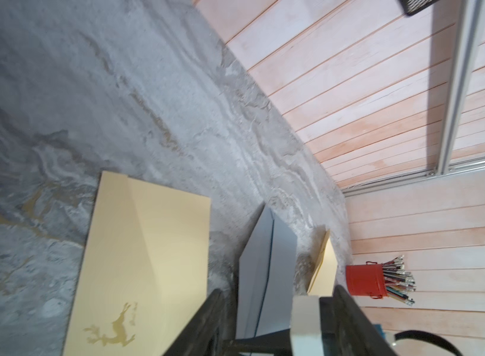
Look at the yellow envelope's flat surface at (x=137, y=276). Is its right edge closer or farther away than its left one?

farther away

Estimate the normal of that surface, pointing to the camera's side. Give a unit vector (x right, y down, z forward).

x=0.75, y=-0.25, z=-0.61

